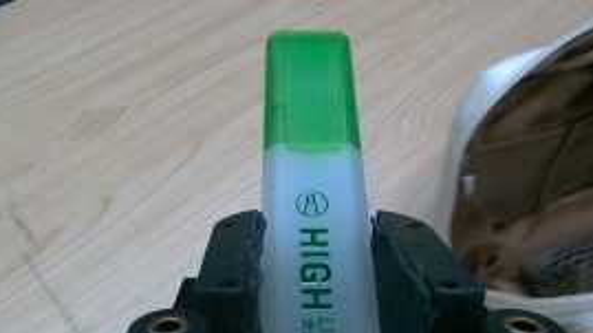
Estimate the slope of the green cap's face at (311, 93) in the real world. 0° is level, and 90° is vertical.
11°

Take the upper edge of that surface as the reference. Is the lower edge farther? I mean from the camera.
no

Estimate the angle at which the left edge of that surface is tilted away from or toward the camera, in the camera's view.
toward by 4°

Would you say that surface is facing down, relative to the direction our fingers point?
no

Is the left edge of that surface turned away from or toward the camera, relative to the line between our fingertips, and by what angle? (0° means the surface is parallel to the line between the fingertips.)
0°

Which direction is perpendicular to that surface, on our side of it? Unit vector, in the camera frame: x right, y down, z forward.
(0.03, -0.55, -0.83)

